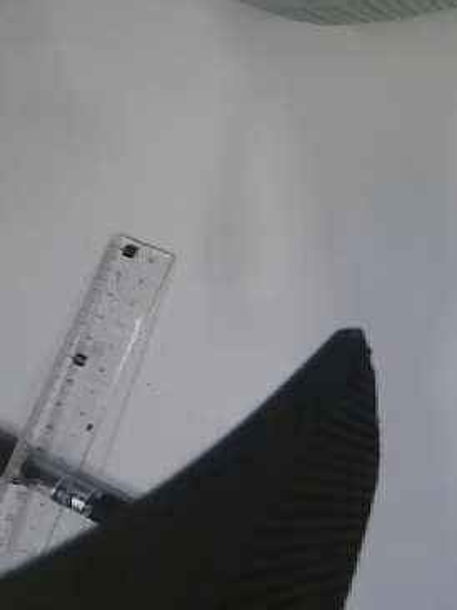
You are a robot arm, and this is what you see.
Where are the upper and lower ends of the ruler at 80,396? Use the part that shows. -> 145,241 and 9,572
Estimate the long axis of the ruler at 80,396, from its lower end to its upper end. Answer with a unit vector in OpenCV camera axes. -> [0.34, -0.92, -0.21]
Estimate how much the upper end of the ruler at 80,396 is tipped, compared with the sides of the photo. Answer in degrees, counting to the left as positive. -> -22
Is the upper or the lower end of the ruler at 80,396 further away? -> Lower.
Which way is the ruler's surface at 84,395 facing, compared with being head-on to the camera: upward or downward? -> Down.
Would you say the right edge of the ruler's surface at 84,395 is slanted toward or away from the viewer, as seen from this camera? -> Toward.
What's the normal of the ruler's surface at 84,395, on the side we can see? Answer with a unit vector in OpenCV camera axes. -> [-0.39, 0.09, -0.92]
